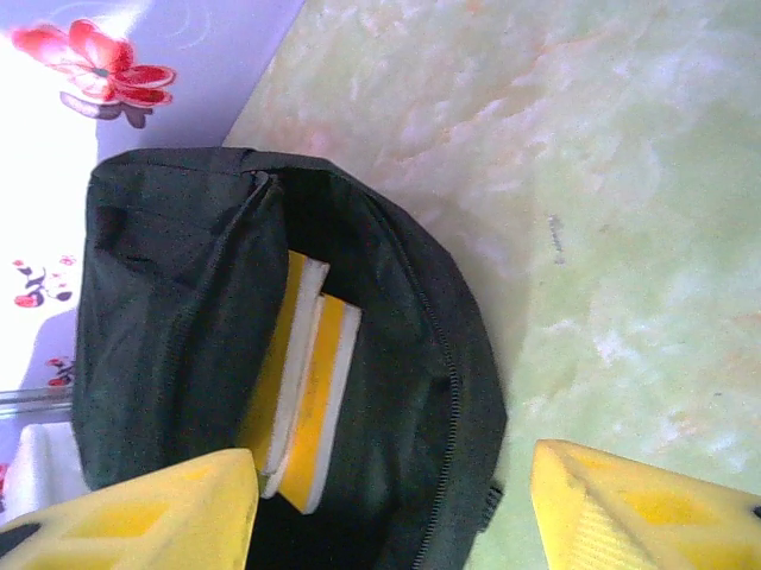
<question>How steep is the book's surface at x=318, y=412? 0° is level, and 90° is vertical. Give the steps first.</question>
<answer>Normal (right, down, forward): x=-0.03, y=-0.01, z=-1.00
Up: x=-0.68, y=-0.06, z=-0.73
Result: 42°</answer>
